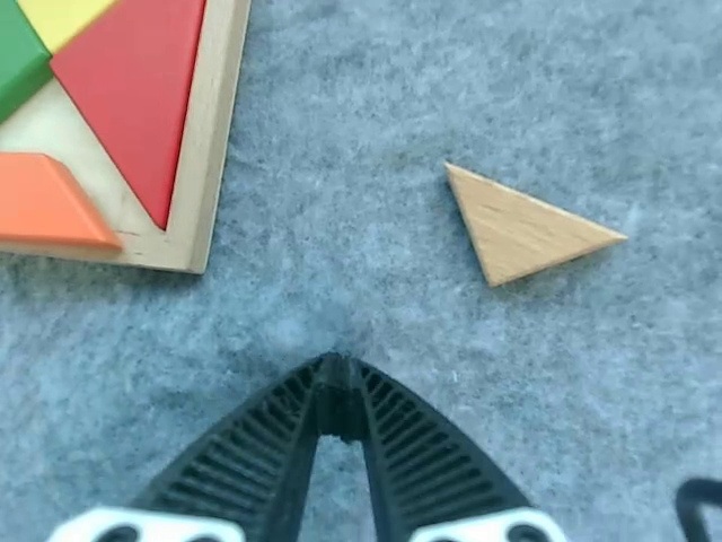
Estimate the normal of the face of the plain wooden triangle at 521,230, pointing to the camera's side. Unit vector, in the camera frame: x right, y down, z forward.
x=-0.24, y=-0.10, z=-0.97
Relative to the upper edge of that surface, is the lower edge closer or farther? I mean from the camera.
closer
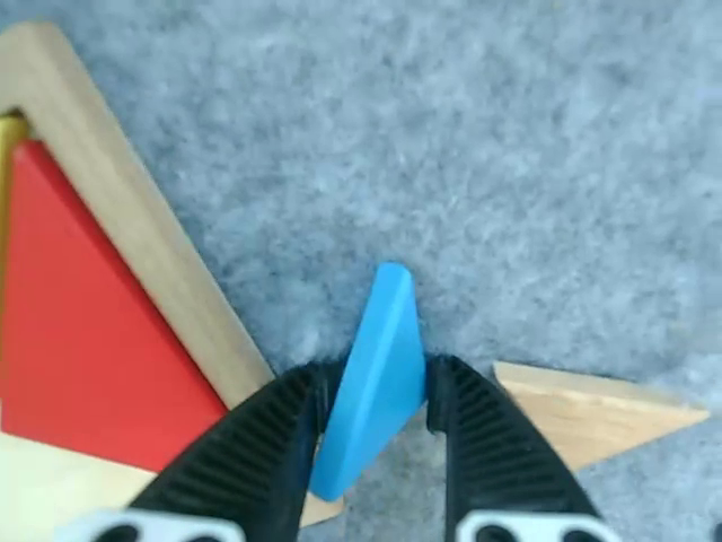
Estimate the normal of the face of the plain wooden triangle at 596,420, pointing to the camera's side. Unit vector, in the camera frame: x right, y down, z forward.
x=-0.07, y=0.44, z=-0.90
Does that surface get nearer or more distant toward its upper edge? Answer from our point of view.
nearer
